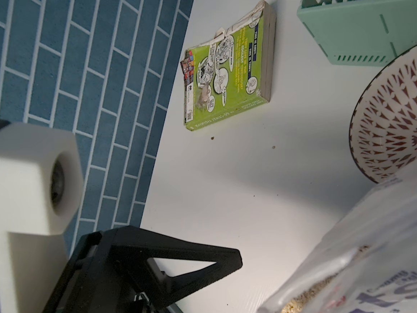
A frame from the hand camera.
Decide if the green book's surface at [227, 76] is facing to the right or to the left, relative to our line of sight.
Left.

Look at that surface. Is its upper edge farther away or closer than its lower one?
Farther away.

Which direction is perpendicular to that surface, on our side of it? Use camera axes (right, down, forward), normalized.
(-0.75, -0.17, -0.64)

